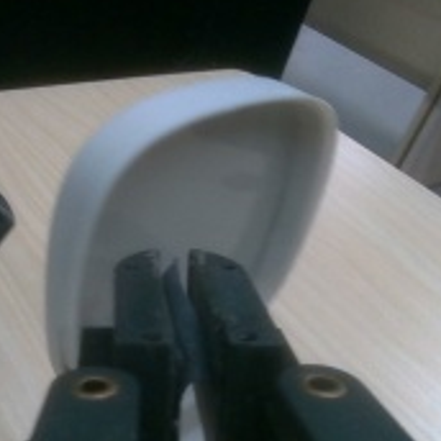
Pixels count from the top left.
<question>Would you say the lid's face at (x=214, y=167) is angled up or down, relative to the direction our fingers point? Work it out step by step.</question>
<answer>Normal (right, down, forward): [0.59, 0.66, -0.47]
Fingers: [-0.17, -0.23, 0.96]
Result: Down.</answer>
